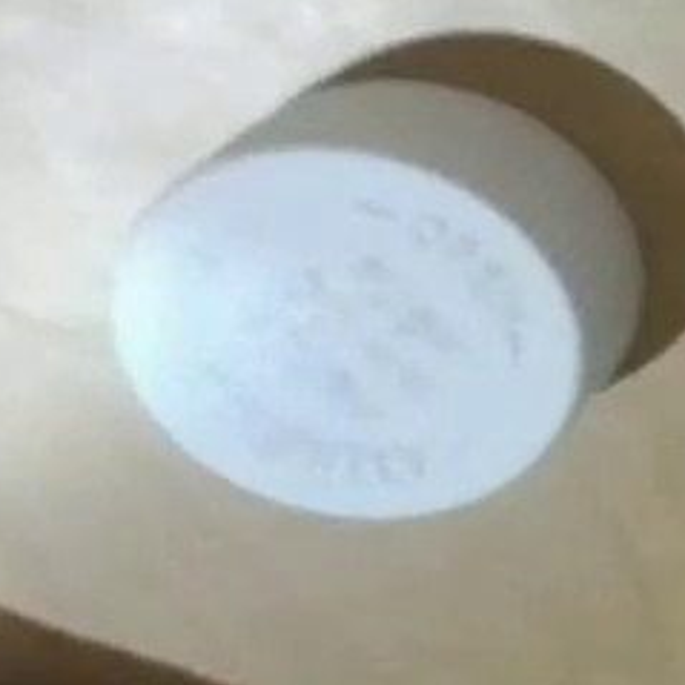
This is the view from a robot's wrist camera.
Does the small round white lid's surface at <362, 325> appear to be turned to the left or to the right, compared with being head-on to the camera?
Left
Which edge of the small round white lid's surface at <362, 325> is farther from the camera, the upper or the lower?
Lower
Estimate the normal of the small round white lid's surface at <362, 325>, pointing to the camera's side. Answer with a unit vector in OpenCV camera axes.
[-0.39, 0.43, -0.81]
